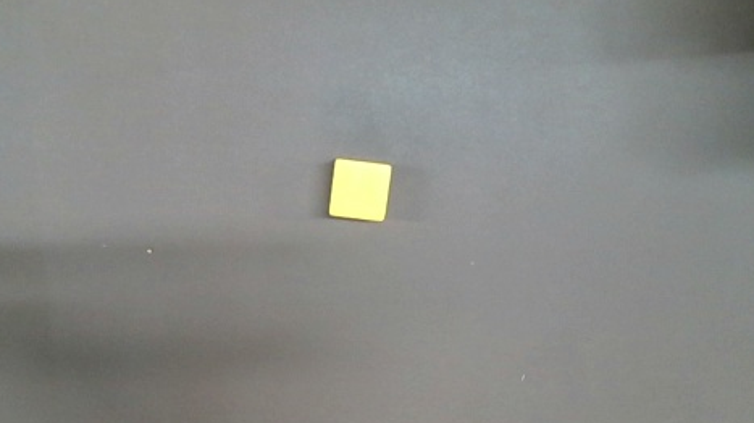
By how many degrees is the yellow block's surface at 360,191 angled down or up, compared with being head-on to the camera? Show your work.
Normal (right, down, forward): [0.03, 0.06, -1.00]
Result: down by 1°
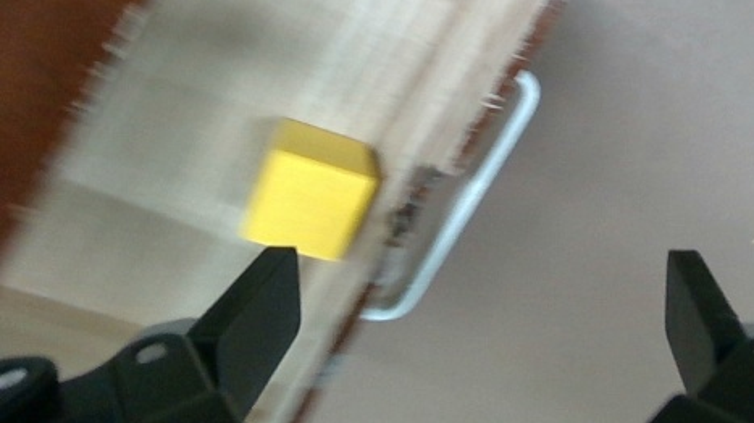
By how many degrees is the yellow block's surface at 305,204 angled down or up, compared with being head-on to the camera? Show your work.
Normal (right, down, forward): [0.02, 0.46, -0.89]
Result: down by 27°
